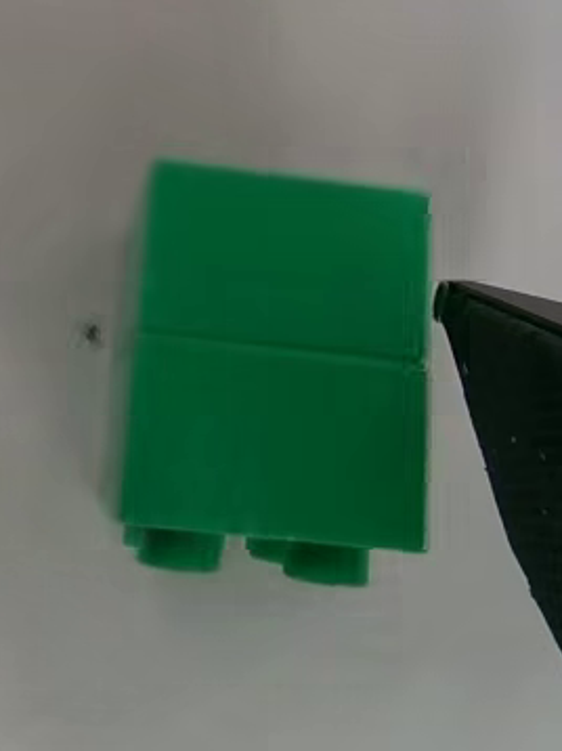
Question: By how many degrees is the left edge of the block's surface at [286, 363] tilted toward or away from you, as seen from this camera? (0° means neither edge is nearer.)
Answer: 13° toward

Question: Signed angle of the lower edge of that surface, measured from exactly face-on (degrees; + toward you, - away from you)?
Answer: 6

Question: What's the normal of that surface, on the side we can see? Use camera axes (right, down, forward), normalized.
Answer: x=0.21, y=-0.08, z=-0.97

